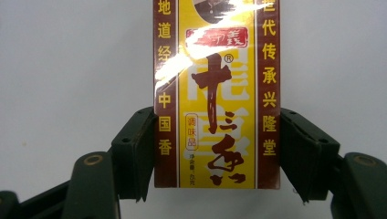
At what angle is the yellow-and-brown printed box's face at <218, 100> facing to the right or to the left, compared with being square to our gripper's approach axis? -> Left by 4 degrees.
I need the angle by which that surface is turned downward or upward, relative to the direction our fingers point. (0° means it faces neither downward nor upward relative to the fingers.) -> Up by 16 degrees.
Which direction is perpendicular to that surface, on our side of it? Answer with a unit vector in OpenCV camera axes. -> x=-0.06, y=0.03, z=-1.00
